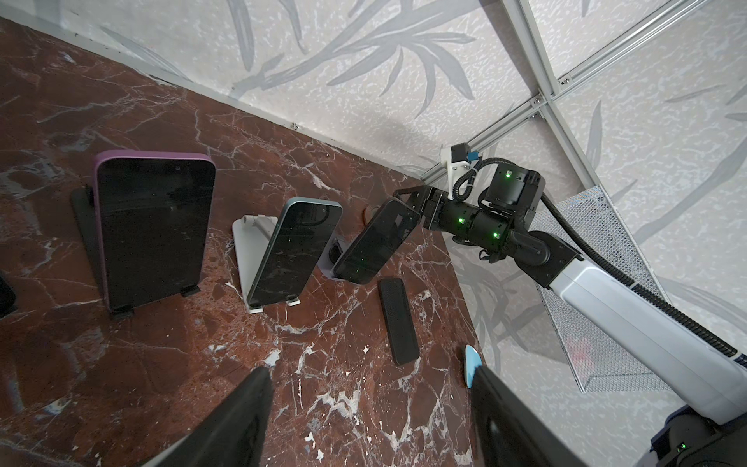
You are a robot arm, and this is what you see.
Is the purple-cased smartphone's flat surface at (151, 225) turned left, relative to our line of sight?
Nope.
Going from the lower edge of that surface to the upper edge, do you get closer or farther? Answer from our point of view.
Closer.
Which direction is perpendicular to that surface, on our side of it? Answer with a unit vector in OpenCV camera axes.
x=0.67, y=0.64, z=-0.37
